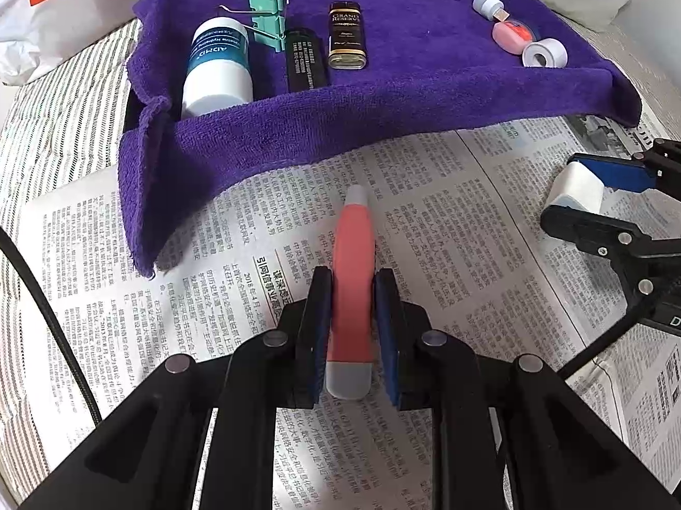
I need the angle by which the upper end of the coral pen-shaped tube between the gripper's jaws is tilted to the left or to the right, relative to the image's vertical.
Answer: to the right by 3 deg
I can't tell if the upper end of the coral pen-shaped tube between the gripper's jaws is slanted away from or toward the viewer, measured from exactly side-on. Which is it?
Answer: away from the viewer
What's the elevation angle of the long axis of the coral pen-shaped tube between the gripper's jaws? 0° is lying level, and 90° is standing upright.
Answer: 2 deg
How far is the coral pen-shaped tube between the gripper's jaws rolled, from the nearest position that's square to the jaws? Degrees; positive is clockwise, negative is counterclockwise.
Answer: 4
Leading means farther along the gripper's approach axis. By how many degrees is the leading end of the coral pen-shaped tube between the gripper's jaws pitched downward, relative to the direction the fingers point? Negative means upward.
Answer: -47
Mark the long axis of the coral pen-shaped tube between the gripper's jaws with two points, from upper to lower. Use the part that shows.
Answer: [357, 185] and [347, 399]
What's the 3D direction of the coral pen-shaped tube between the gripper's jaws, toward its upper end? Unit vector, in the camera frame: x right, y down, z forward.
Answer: (0.06, -0.96, 0.29)
